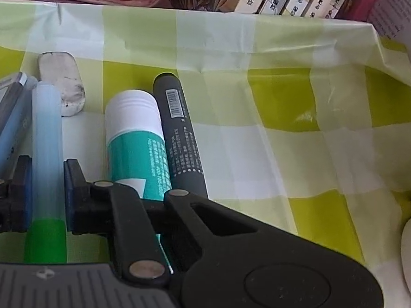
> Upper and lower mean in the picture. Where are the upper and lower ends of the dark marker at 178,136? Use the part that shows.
164,72 and 190,201
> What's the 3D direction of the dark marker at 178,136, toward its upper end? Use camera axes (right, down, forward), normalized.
x=-0.21, y=-0.79, z=0.57
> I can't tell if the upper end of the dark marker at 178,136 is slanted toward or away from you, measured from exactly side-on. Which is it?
away
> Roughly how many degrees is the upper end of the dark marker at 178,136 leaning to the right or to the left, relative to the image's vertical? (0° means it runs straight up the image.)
left by 11 deg
